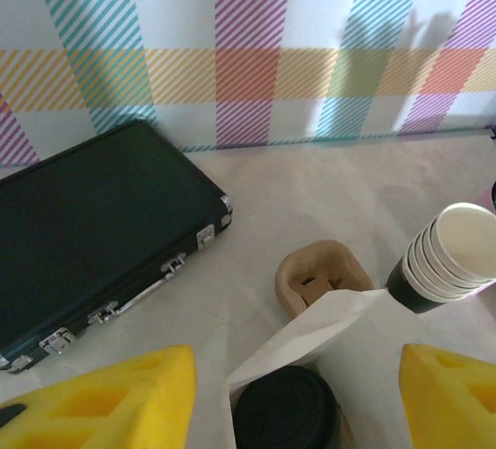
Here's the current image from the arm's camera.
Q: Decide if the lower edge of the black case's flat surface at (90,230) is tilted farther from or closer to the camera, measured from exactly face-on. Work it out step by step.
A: Normal (right, down, forward): (0.07, -0.52, -0.85)
Result: Closer
